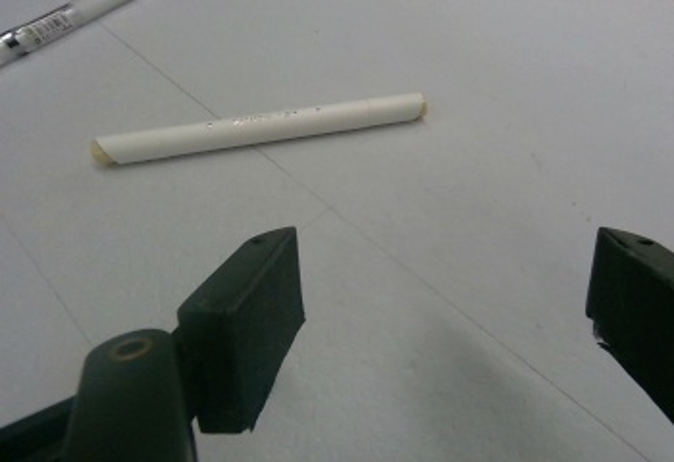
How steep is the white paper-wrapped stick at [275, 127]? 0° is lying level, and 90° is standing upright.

1 degree

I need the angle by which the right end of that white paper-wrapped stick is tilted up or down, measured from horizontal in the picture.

up by 8 degrees

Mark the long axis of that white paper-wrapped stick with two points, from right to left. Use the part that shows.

[427, 105] and [93, 154]

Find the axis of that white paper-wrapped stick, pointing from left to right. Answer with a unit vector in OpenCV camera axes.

[0.98, -0.19, 0.01]

